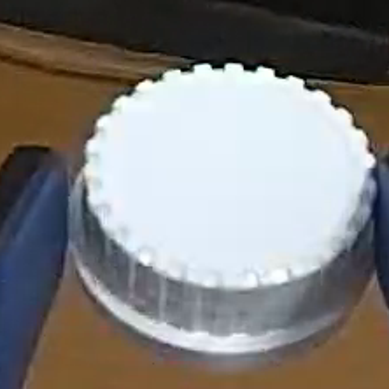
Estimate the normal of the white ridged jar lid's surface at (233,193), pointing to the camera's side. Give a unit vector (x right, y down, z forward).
x=-0.05, y=-0.58, z=-0.81
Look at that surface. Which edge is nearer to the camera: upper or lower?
Lower.
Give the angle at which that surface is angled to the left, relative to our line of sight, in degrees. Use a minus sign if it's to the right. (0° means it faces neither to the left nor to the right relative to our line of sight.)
2
